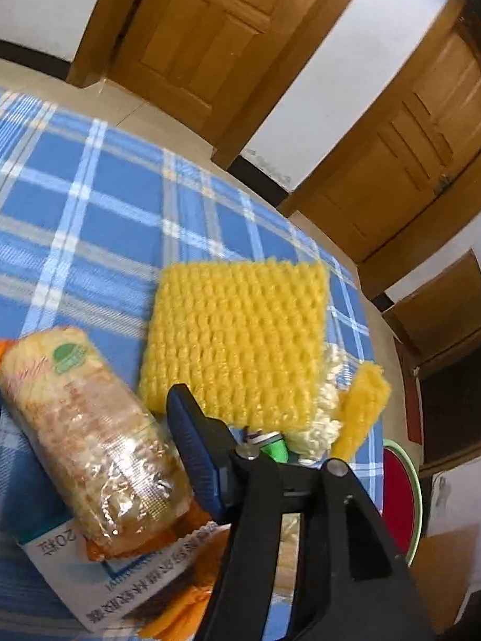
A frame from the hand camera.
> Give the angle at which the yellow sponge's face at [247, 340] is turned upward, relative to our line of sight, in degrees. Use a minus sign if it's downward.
27
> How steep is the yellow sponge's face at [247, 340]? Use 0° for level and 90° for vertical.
48°.
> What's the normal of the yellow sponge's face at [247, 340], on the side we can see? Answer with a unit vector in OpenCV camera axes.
[-0.12, -0.51, -0.85]
